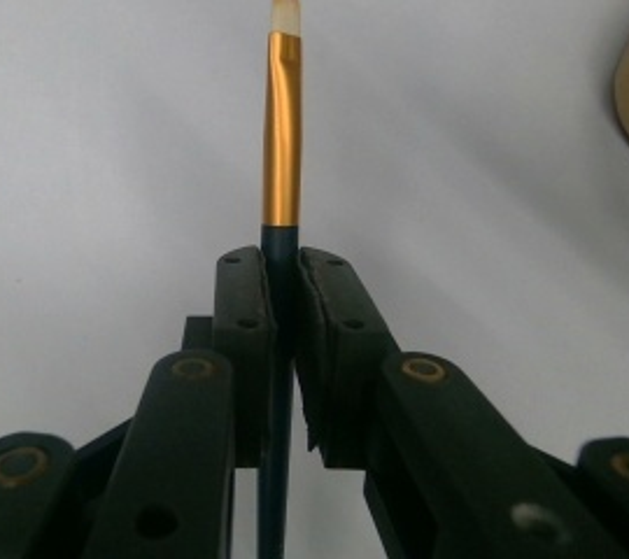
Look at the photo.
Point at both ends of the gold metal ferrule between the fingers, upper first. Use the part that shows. (284, 33) and (281, 224)
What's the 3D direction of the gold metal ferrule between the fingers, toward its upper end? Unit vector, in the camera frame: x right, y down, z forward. x=0.02, y=-0.99, z=-0.12
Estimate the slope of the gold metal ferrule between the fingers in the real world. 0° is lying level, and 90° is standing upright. 7 deg
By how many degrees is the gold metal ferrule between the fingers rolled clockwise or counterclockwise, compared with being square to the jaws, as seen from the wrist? 0 deg
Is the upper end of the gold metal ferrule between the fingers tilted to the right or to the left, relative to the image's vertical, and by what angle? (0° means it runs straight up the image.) to the right by 1 deg
